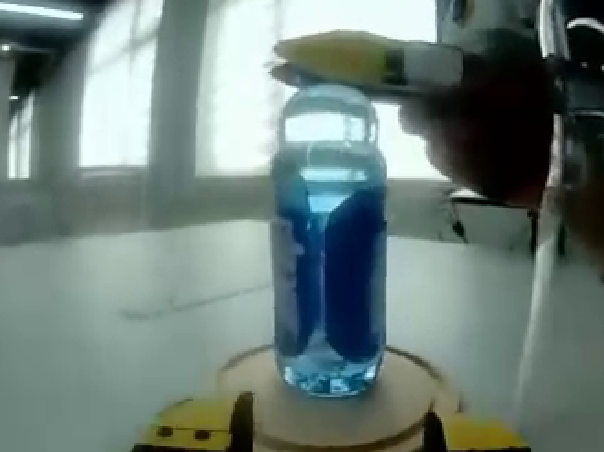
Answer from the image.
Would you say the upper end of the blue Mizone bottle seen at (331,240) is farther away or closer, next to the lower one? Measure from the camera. closer
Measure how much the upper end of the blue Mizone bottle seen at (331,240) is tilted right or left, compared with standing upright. 0 degrees
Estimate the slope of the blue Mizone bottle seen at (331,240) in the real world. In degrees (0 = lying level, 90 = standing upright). 89 degrees
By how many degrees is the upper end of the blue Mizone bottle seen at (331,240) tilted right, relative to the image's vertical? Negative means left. 1
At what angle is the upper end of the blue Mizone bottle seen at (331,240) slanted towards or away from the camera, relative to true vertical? away from the camera by 1 degree
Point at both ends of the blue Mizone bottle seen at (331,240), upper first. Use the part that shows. (334,85) and (329,395)
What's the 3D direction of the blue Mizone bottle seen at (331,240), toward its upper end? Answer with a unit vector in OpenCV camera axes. (0.01, -0.99, -0.10)
